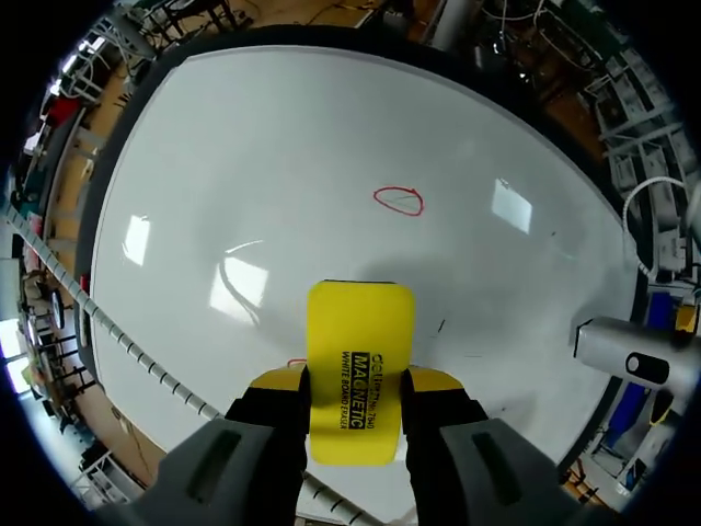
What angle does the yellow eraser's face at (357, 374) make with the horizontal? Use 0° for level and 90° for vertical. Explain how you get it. Normal (right, down, forward): x=0.00, y=-0.10, z=-0.99
Up: x=-0.01, y=-0.01, z=-1.00
Result: 5 degrees.
